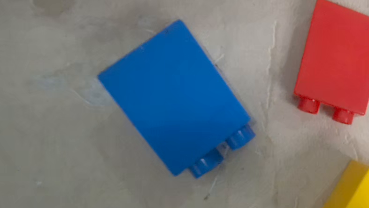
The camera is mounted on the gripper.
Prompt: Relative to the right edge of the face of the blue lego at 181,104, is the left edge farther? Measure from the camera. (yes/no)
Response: yes

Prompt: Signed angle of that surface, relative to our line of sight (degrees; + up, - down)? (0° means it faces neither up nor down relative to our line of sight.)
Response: 4

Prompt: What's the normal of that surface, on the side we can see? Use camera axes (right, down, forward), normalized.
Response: [-0.27, -0.06, -0.96]

